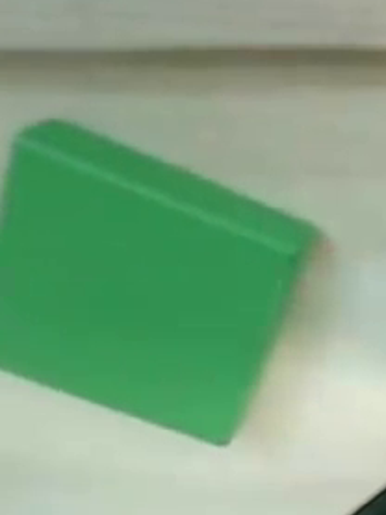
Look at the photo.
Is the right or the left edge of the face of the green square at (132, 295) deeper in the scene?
Left.

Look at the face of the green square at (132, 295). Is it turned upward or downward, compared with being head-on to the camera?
Down.

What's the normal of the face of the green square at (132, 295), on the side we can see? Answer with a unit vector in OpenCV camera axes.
(-0.42, 0.41, -0.81)

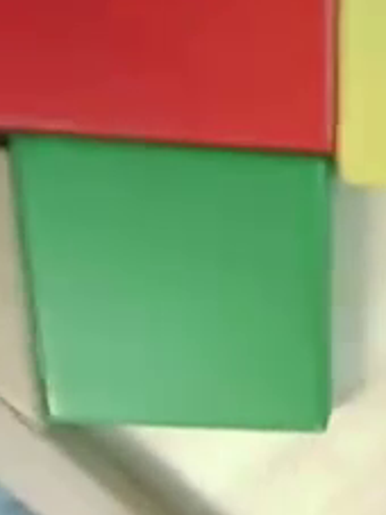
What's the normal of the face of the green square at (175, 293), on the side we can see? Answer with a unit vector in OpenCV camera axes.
(-0.18, 0.22, -0.96)

